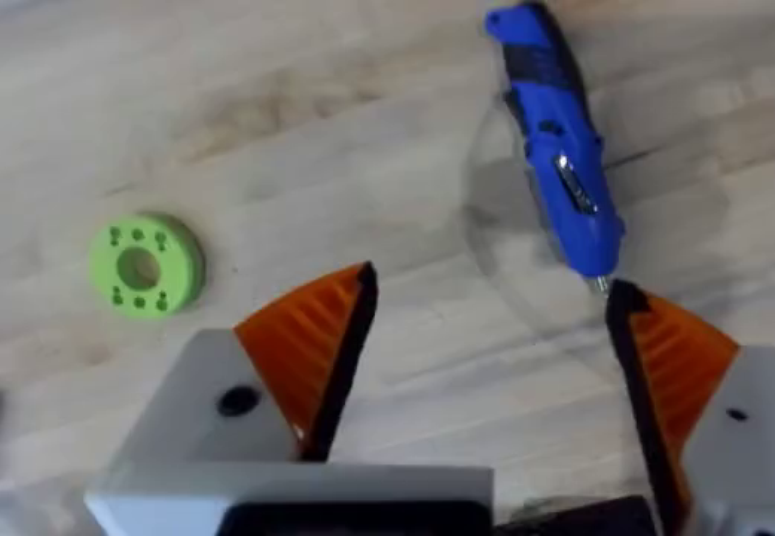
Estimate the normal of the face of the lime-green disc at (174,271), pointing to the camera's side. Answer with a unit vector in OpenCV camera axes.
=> (-0.26, 0.21, -0.94)
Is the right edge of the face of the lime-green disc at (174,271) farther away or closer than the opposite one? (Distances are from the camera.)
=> Closer.
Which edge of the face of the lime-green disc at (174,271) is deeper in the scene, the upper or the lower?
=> Lower.
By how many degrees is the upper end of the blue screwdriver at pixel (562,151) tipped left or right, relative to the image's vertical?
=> 16 degrees left.
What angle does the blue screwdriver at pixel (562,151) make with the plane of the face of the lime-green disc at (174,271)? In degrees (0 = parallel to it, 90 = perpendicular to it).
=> 3 degrees.
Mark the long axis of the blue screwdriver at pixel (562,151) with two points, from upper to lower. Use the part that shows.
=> (519,0) and (601,292)
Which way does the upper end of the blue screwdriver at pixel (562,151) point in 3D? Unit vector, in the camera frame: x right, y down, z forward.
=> (-0.30, -0.95, -0.07)
